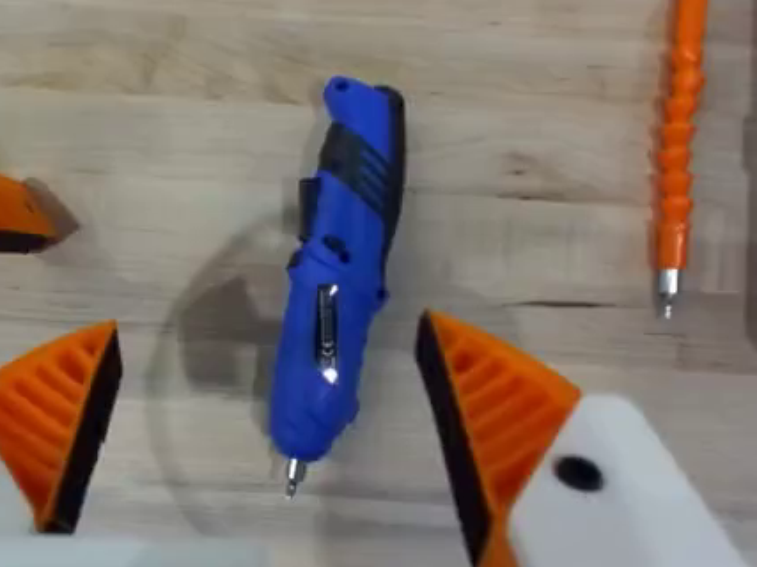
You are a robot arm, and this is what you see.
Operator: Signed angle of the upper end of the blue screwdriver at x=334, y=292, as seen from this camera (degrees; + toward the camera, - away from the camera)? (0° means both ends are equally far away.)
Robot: -1
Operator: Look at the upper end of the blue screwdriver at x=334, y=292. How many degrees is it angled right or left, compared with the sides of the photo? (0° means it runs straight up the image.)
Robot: right by 12°
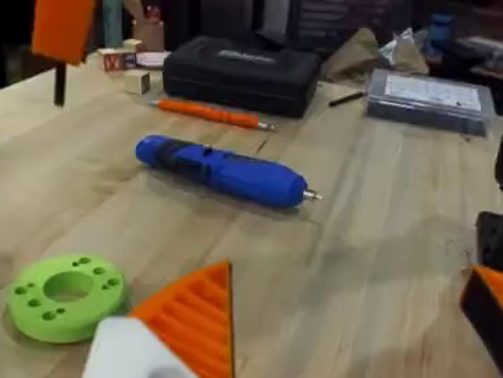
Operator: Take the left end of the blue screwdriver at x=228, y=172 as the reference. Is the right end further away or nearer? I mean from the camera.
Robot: nearer
